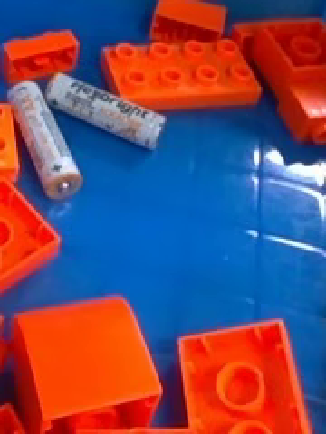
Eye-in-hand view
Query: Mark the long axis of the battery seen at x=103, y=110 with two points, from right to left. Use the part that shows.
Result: x=160, y=135 and x=48, y=85
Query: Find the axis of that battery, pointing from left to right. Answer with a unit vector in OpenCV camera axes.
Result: (0.91, 0.41, -0.03)
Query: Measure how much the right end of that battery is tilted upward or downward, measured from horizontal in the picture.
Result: 24° downward
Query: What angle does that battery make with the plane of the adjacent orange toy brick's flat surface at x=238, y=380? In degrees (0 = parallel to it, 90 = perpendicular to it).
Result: 21°
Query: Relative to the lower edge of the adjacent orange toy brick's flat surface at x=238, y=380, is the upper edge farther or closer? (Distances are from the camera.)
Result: farther
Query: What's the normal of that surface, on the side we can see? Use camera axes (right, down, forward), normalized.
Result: (-0.15, -0.59, -0.79)
